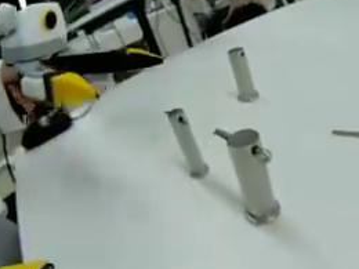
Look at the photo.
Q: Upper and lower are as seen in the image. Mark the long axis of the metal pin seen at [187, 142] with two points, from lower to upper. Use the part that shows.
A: [201, 176] and [173, 108]
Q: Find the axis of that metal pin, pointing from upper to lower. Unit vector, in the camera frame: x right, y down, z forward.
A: (0.34, 0.81, 0.47)
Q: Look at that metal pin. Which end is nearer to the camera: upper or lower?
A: Upper.
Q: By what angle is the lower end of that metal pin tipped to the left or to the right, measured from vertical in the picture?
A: 22 degrees right.
